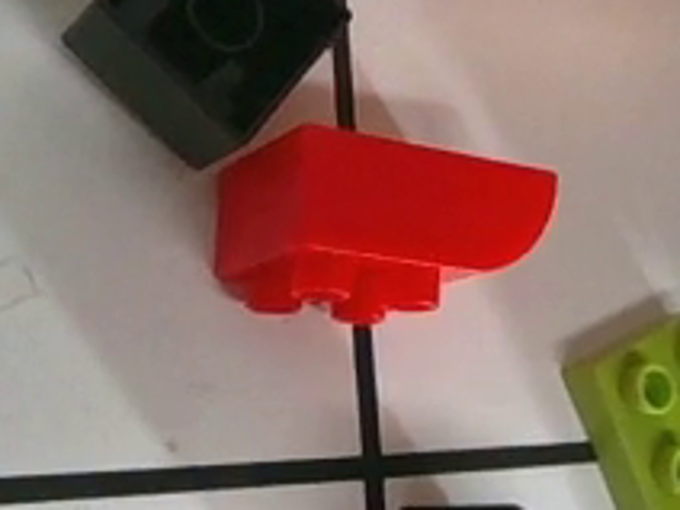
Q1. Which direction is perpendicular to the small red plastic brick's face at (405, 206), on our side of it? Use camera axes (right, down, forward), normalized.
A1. (0.47, -0.18, -0.87)

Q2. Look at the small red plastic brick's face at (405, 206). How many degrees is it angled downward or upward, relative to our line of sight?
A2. Up by 14°

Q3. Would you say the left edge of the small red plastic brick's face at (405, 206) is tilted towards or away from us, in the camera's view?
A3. Towards

